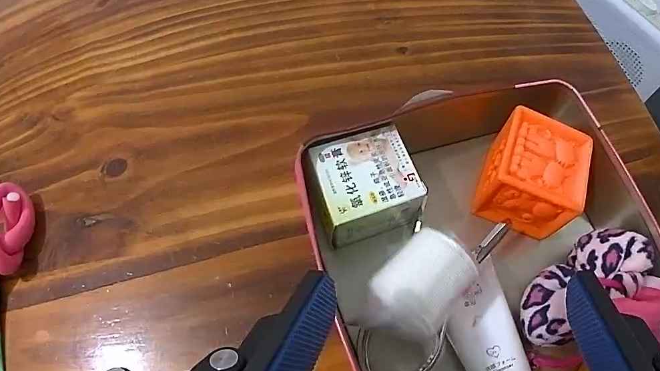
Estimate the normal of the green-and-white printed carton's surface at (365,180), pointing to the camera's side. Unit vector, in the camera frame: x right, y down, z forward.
[-0.01, -0.41, -0.91]
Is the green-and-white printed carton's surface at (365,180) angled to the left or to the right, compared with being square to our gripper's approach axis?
to the right
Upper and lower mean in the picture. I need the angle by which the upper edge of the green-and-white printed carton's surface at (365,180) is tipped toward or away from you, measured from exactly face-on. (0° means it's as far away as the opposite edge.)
25° away from me
